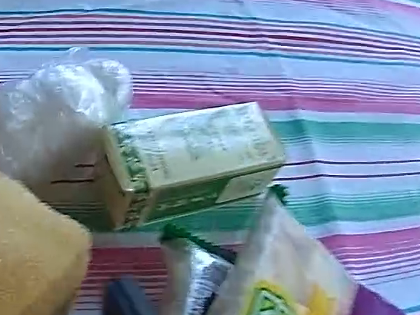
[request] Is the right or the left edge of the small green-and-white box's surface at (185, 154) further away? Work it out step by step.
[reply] Normal (right, down, forward): (0.31, -0.54, -0.78)
Result: right
